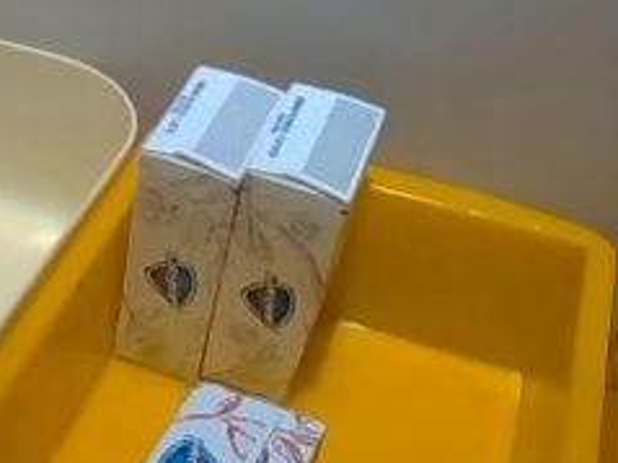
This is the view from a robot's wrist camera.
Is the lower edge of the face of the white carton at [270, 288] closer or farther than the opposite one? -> Farther
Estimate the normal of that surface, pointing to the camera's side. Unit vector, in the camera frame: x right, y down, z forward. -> x=-0.23, y=0.55, z=-0.81
